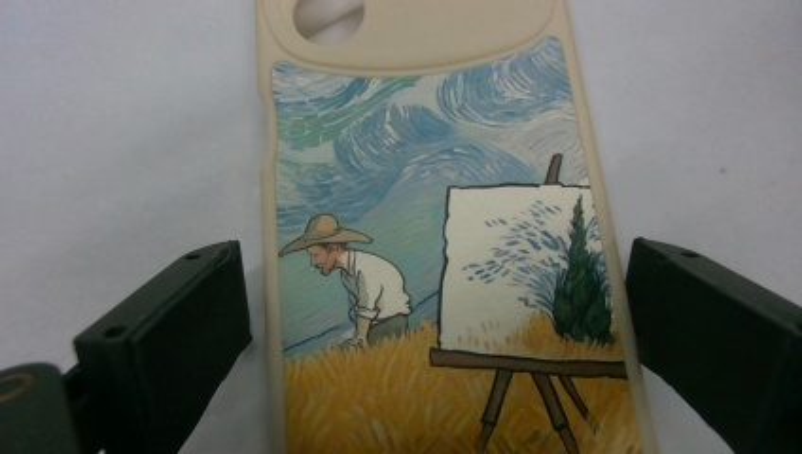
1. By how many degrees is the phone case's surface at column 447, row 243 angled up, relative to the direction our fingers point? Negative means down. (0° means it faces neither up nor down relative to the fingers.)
30
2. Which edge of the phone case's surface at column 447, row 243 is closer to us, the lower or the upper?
lower
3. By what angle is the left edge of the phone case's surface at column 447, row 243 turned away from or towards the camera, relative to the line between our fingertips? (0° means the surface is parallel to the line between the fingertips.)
0°
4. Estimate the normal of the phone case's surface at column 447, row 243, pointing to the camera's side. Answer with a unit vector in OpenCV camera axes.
x=-0.01, y=-0.22, z=-0.98
